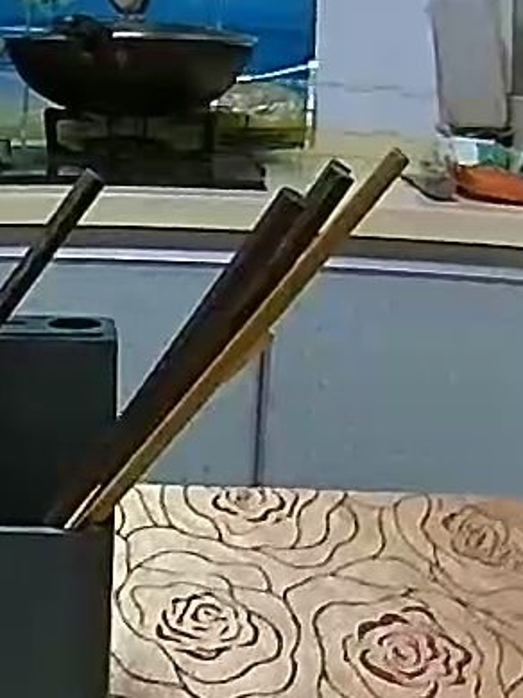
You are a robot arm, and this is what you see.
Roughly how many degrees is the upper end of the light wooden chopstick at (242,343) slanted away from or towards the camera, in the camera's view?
Towards by 21 deg.
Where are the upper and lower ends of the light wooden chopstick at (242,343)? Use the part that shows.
(404,151) and (76,533)
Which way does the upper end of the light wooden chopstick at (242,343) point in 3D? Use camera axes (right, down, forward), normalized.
x=0.62, y=-0.71, z=-0.33
